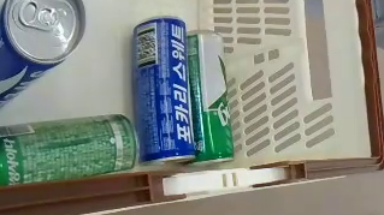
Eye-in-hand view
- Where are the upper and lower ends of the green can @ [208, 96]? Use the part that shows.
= [205, 30] and [214, 161]
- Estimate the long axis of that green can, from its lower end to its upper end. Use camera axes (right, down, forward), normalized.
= (-0.08, -0.98, 0.16)
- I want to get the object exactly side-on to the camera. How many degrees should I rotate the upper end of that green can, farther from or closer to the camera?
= Turn it closer to the camera by 10°
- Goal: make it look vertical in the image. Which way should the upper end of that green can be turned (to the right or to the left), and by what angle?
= Turn it to the right by 4°
